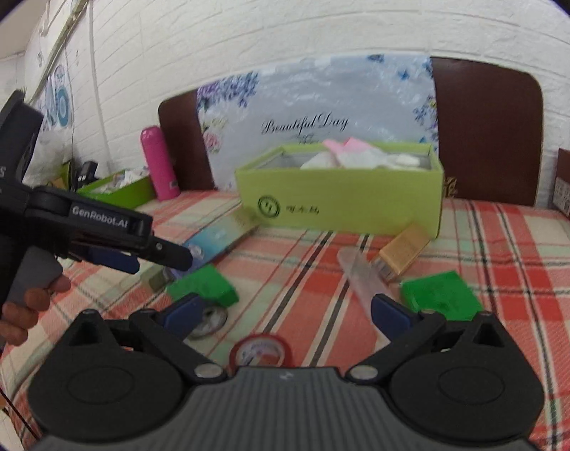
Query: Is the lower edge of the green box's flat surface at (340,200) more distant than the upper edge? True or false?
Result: True.
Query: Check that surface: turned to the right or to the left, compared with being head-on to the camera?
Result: Left.
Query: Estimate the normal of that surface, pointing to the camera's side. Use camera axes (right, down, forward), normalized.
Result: x=-0.41, y=0.50, z=-0.76
